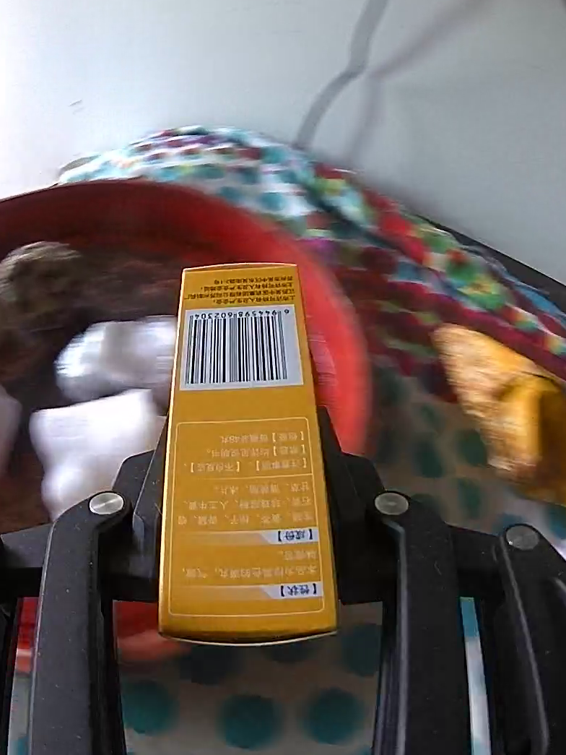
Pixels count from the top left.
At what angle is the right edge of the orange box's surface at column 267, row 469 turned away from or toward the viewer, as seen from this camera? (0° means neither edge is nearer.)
1 deg toward
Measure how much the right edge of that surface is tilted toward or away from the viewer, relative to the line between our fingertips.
4 deg toward
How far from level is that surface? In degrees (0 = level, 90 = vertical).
9 deg
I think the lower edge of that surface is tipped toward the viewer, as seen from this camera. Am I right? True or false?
true
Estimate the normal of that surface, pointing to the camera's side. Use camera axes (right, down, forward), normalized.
x=0.00, y=-0.54, z=-0.84
